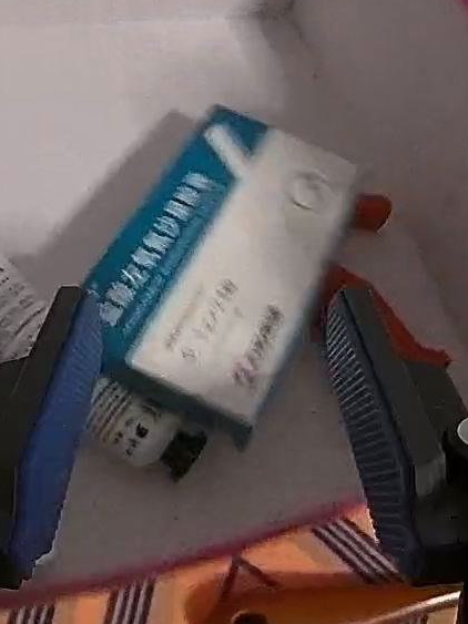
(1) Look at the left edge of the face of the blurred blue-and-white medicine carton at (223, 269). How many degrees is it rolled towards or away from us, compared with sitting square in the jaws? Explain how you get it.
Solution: Normal (right, down, forward): (0.25, -0.48, -0.84)
Line between the fingertips: (1.00, 0.00, 0.04)
Result: Towards us by 13 degrees.
